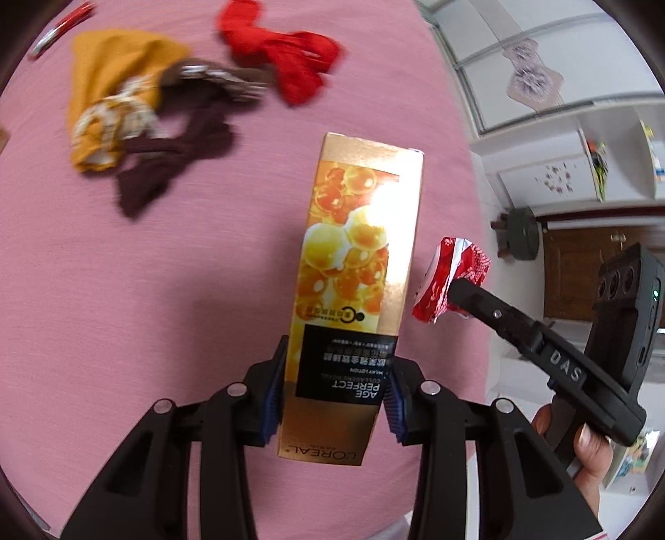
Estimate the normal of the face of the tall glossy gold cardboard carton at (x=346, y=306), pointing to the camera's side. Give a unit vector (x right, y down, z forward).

x=0.06, y=0.06, z=-1.00

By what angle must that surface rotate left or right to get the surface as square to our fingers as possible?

turn it left by 3 degrees

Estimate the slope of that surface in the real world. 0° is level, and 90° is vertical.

25 degrees

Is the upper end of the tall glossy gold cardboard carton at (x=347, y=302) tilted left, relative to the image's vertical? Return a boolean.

false

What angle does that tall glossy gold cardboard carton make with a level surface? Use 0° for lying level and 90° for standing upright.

9 degrees

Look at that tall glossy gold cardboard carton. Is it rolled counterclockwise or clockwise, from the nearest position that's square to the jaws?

clockwise

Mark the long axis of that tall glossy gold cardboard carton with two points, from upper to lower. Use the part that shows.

(x=373, y=138) and (x=316, y=465)

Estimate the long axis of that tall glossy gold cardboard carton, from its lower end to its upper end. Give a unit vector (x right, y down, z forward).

x=0.16, y=-0.99, z=-0.05

